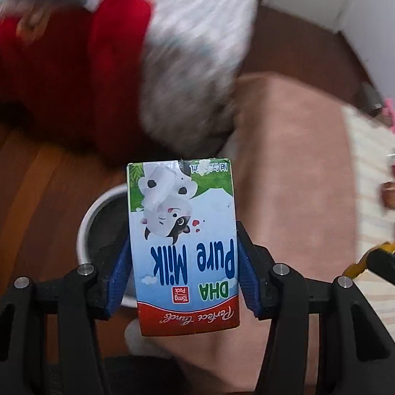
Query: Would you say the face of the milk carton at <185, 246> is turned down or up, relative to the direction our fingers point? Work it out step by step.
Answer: Normal (right, down, forward): x=0.13, y=-0.10, z=-0.99
Fingers: x=-0.07, y=-0.39, z=0.92
Result: up
